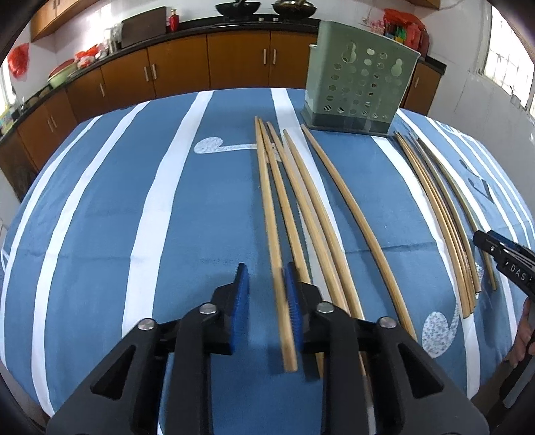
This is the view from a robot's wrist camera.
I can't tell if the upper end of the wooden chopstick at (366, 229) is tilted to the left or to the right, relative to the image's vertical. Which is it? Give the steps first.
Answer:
Ends: upper (301, 125); lower (411, 341)
Result: Left
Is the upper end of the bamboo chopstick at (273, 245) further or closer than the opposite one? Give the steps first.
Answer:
Ends: upper (256, 117); lower (290, 372)
Axis, lower to upper (right, down, forward): [-0.10, -0.81, 0.57]
Result: Further
